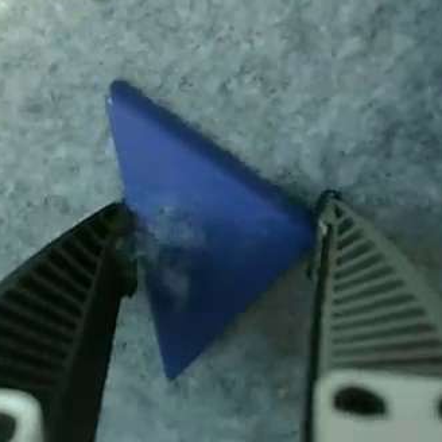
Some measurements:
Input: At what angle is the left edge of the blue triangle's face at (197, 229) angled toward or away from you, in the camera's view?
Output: away by 5°
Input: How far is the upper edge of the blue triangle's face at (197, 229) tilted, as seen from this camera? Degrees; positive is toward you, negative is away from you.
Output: 35
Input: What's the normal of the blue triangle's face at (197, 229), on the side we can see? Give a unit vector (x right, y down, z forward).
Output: [-0.04, 0.55, -0.83]
